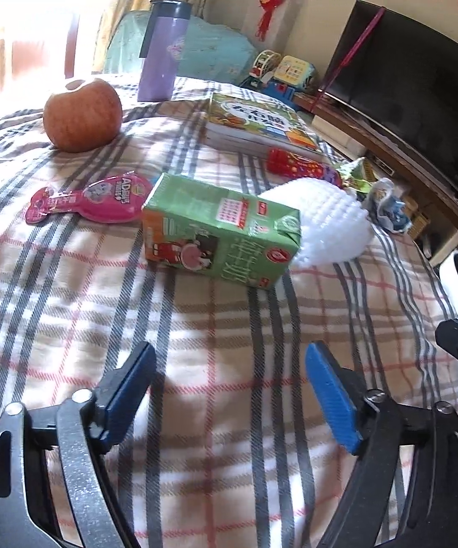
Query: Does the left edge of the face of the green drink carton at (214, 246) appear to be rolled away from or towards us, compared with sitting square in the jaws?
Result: Away.
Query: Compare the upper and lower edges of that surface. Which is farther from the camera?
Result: Lower.
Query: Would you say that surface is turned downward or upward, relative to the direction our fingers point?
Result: Down.
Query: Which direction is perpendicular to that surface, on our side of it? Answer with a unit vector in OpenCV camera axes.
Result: (-0.14, 0.79, -0.59)
